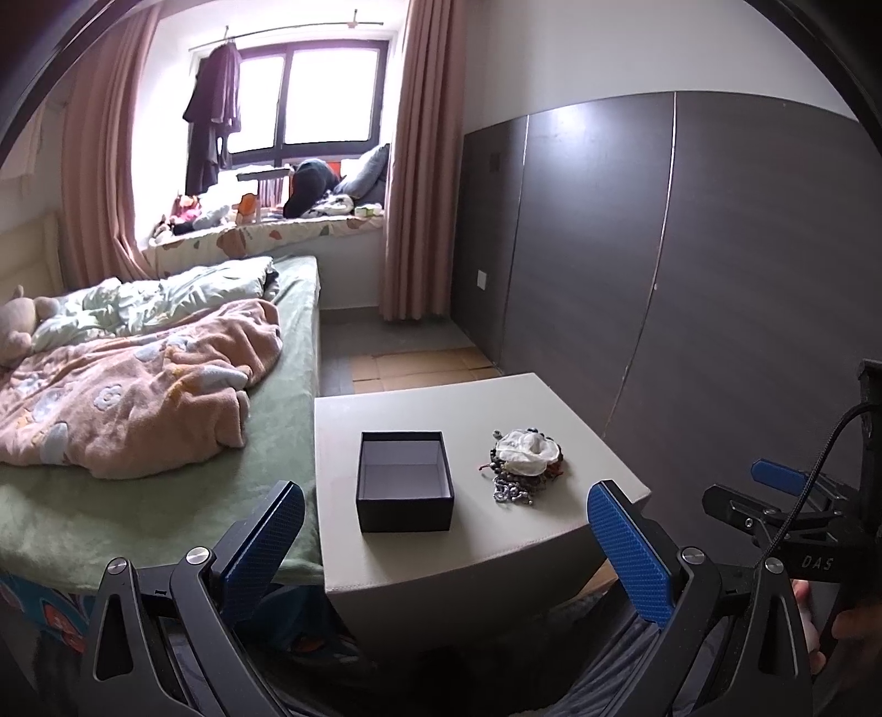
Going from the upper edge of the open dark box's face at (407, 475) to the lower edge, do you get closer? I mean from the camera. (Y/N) Y
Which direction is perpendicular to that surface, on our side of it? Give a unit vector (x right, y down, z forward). x=-0.01, y=-0.90, z=-0.44
